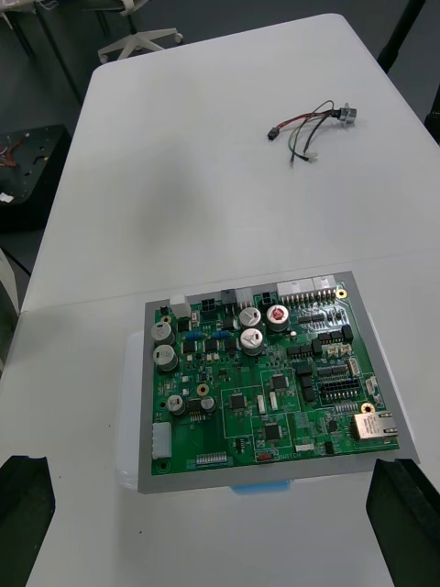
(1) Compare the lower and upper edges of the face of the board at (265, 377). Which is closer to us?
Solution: the lower edge
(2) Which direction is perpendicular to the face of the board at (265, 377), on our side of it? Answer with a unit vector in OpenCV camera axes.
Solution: x=-0.16, y=-0.54, z=-0.83
